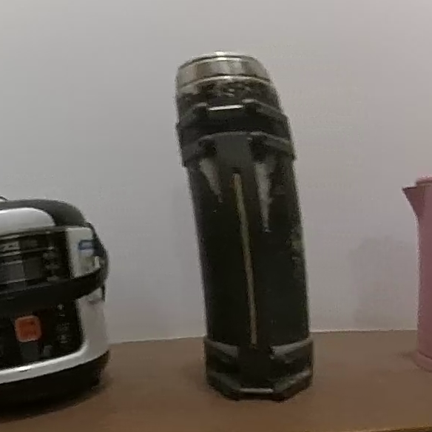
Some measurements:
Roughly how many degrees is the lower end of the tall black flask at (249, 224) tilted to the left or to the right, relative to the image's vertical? to the right by 8°
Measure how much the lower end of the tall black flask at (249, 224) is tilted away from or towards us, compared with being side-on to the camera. towards us by 4°
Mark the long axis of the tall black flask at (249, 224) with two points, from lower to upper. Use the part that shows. (261, 399) and (215, 53)
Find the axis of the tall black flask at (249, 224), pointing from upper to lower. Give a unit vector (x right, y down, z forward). (0.10, 0.99, -0.08)
